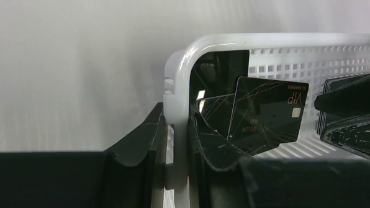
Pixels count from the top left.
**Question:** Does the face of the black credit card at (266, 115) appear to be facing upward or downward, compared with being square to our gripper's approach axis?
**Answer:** up

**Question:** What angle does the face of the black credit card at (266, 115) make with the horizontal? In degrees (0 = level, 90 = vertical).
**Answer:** 21°

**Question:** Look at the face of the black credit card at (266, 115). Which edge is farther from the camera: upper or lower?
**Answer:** lower

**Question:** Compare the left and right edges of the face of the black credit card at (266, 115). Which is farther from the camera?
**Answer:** right

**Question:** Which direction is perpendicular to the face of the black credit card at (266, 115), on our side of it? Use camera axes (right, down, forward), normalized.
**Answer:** x=0.48, y=0.27, z=-0.84

